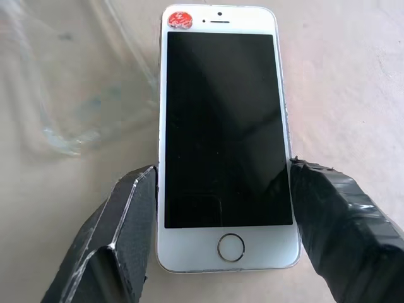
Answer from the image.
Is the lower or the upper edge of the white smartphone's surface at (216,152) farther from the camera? the upper edge
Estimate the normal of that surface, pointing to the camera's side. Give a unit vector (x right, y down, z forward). x=0.06, y=-0.25, z=-0.96
